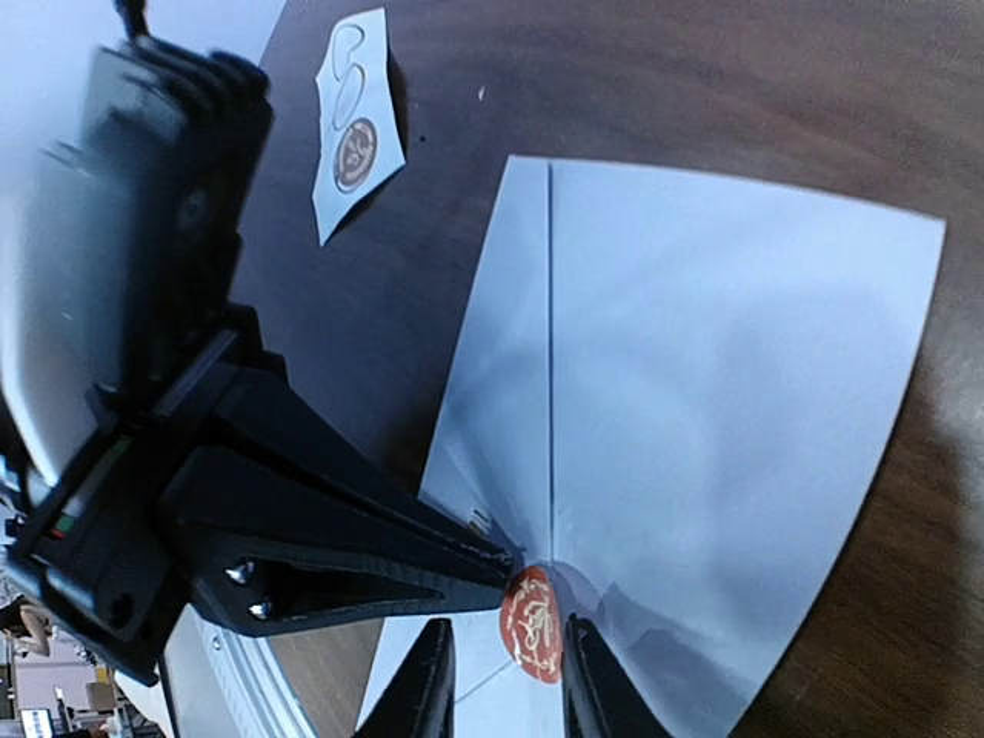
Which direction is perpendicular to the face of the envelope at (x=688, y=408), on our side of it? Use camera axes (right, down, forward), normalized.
[-0.70, -0.09, -0.71]
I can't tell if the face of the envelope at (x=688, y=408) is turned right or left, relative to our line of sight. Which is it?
left
